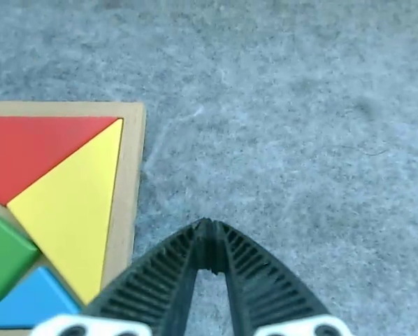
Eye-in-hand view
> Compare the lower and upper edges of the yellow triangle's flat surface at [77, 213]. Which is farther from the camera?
upper
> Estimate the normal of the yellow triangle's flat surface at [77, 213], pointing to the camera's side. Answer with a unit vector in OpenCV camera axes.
[-0.02, -0.37, -0.93]
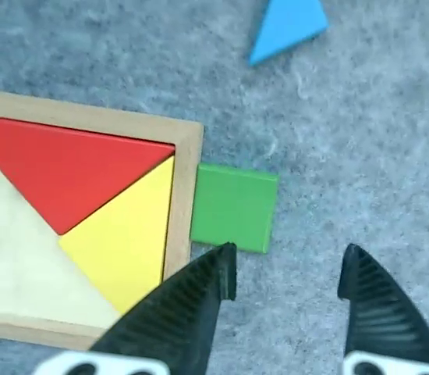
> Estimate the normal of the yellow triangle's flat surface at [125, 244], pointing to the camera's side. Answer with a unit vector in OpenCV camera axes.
[-0.14, 0.24, -0.96]
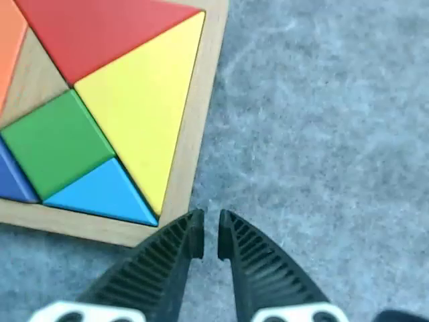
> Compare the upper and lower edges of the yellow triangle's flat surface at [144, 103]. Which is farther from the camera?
upper
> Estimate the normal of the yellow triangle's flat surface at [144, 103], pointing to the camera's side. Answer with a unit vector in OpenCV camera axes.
[0.05, -0.16, -0.99]
